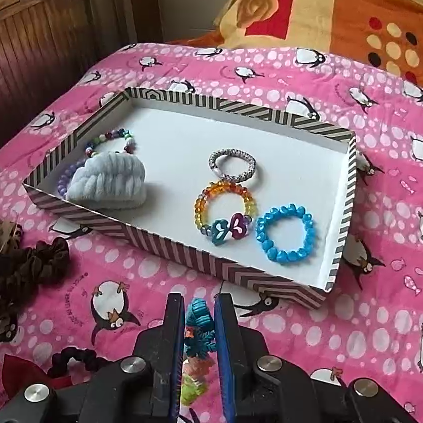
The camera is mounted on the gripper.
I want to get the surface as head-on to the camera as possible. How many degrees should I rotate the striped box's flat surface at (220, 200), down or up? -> turn it down by 42 degrees
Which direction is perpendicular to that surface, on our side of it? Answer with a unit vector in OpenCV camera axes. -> x=-0.02, y=-0.65, z=-0.76
